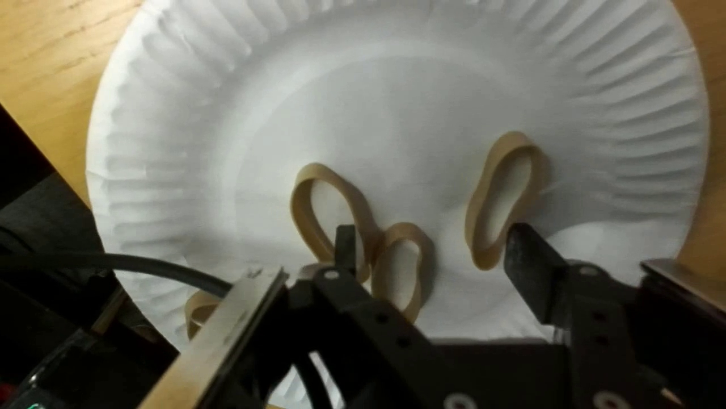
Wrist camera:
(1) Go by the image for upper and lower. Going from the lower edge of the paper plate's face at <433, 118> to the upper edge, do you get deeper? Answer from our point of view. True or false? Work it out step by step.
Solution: Normal (right, down, forward): (0.02, 0.47, -0.88)
Result: False
